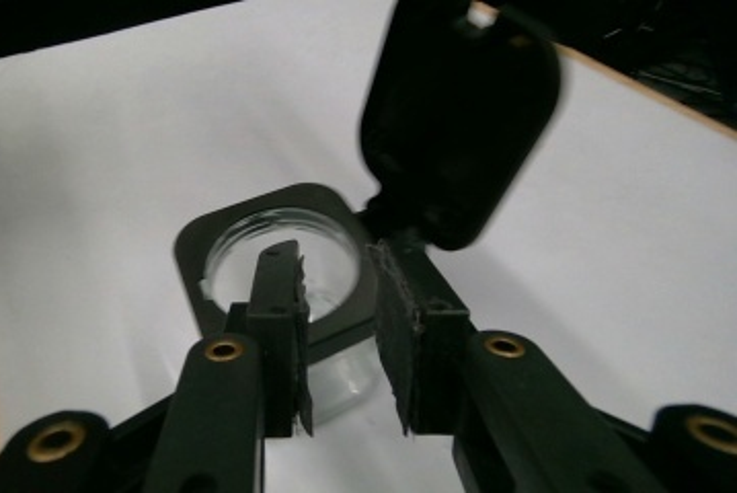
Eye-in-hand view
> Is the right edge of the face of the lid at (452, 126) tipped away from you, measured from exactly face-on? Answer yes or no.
No
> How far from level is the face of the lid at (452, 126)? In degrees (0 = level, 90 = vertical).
74 degrees
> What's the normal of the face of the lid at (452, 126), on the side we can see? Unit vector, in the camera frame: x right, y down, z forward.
[-0.77, 0.20, -0.60]
